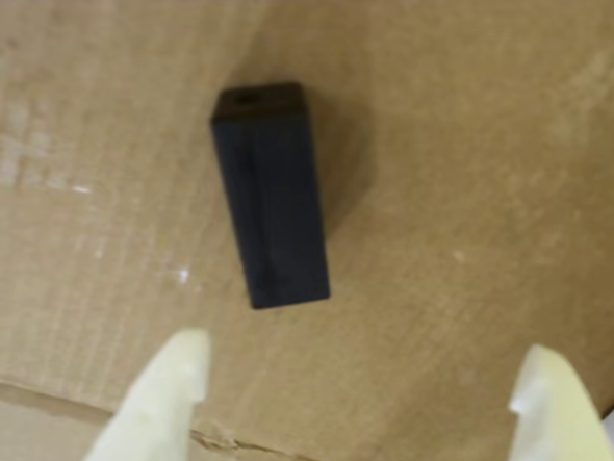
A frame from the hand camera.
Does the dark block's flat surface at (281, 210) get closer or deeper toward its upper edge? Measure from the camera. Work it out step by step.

Normal (right, down, forward): [0.09, 0.61, -0.79]
Result: closer

